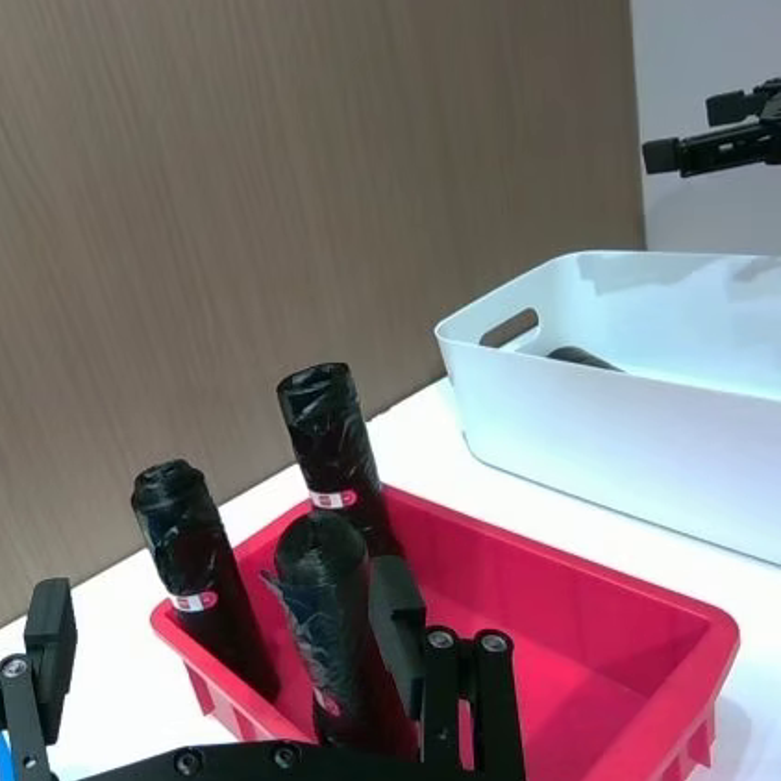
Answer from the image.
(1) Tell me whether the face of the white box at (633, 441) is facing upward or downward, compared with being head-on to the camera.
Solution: Down
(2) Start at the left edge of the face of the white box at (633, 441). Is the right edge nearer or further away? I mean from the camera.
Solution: Nearer
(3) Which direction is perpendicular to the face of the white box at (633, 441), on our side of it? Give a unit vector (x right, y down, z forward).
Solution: (-0.70, 0.50, -0.51)
